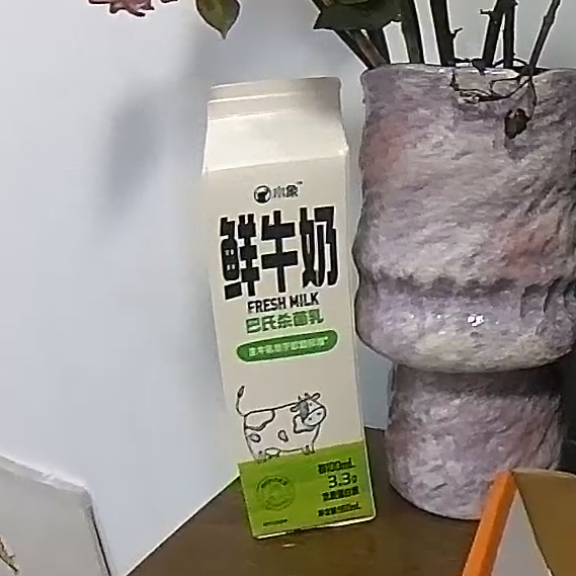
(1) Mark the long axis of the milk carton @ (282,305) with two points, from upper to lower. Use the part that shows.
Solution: (279,80) and (308,529)
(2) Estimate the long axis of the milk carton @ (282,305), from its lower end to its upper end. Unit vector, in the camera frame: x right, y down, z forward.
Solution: (-0.08, -0.97, -0.22)
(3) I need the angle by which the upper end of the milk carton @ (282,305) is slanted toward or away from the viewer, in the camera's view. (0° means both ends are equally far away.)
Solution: toward the viewer by 15°
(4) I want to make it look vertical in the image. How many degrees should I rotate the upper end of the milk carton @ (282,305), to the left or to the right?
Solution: turn it to the right by 4°
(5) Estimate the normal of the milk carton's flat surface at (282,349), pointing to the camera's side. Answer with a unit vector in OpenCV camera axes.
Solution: (0.03, 0.24, -0.97)
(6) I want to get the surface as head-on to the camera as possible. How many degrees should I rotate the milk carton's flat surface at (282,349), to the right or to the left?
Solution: turn it to the left by 2°
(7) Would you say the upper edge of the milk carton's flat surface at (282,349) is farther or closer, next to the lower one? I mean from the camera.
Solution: closer
